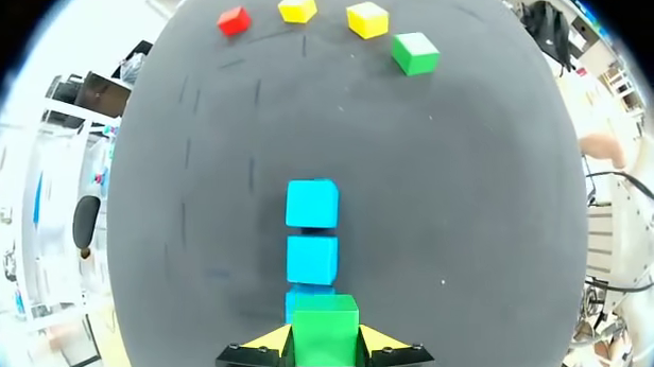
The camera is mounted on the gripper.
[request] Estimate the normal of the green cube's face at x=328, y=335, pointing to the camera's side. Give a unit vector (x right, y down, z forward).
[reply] x=0.00, y=-0.29, z=-0.96
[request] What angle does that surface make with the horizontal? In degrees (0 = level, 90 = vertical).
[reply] 10 degrees
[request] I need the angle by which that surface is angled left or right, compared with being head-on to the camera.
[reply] 0 degrees
